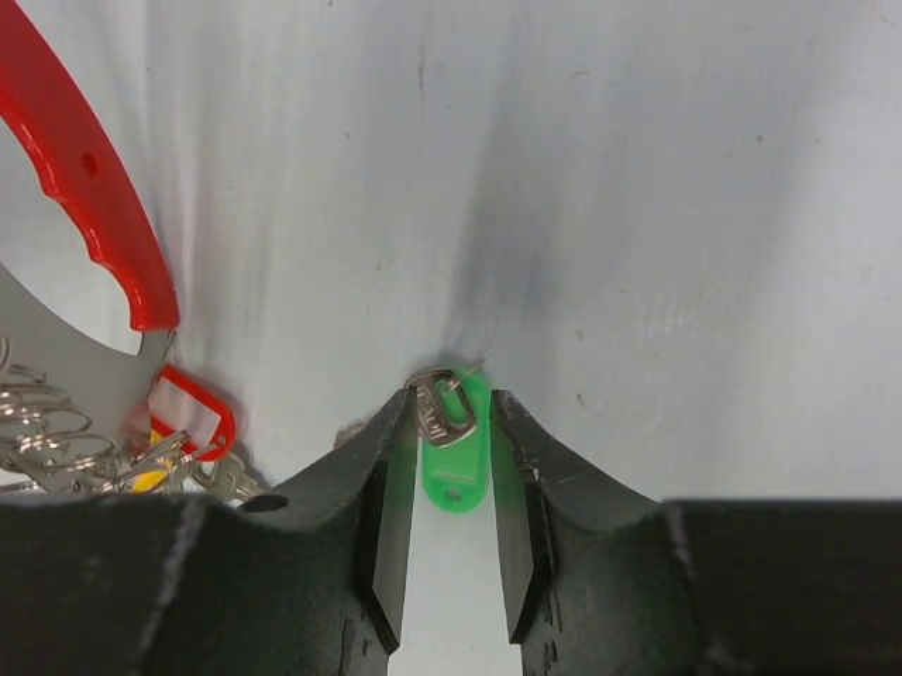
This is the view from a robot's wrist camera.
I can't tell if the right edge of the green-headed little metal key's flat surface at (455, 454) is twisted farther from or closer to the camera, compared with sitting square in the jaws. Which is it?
Closer to the camera
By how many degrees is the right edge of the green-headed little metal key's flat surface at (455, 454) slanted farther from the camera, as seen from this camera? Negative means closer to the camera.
-10
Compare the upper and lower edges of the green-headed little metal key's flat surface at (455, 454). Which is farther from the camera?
The lower edge
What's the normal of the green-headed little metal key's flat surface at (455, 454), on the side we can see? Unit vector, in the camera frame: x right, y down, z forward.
(-0.16, 0.20, -0.97)
